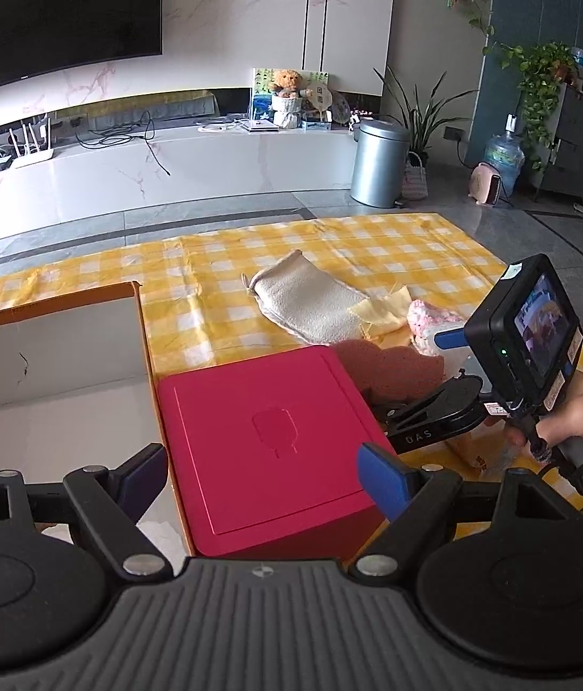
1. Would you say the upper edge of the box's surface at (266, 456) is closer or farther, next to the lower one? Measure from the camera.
farther
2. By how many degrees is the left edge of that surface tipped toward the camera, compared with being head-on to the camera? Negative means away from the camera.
2
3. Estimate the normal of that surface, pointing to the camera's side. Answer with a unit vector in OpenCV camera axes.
[0.07, -0.72, -0.69]
